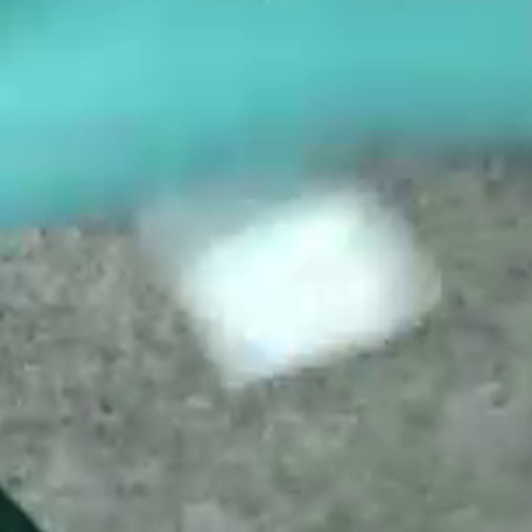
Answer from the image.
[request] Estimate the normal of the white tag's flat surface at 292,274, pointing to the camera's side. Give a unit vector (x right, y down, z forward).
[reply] [0.36, 0.45, -0.82]
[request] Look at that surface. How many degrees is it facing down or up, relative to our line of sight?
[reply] 29° down
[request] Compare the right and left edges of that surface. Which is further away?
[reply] right
